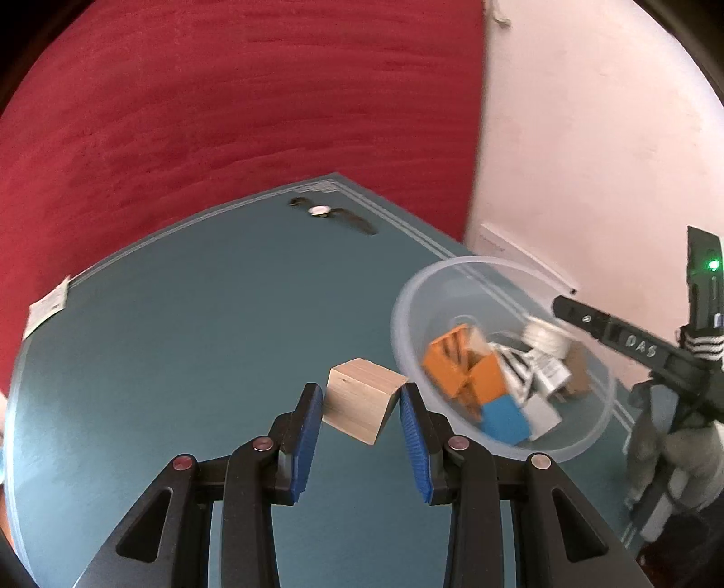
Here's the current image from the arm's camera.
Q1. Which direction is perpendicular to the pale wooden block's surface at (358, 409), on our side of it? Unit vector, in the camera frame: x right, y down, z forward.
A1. [-0.40, 0.11, -0.91]

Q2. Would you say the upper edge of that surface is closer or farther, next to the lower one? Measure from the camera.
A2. closer

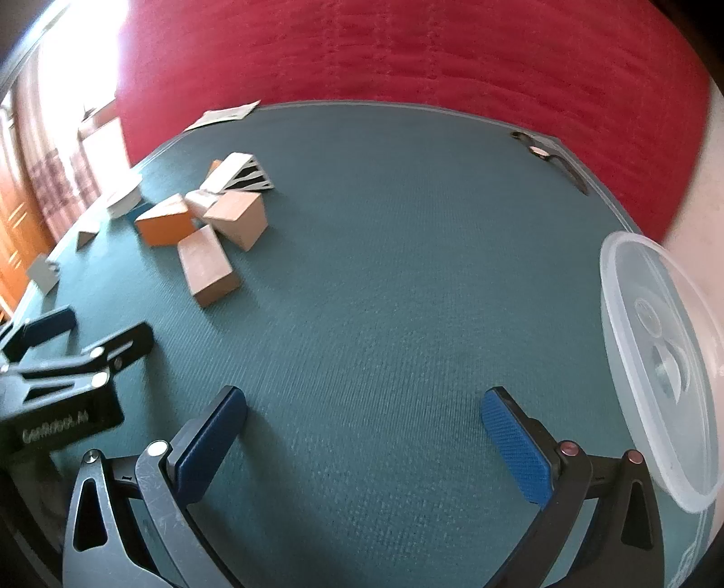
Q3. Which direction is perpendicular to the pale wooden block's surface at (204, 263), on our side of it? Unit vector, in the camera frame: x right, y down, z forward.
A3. [0.00, -0.61, -0.80]

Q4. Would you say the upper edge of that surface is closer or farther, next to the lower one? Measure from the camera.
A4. farther

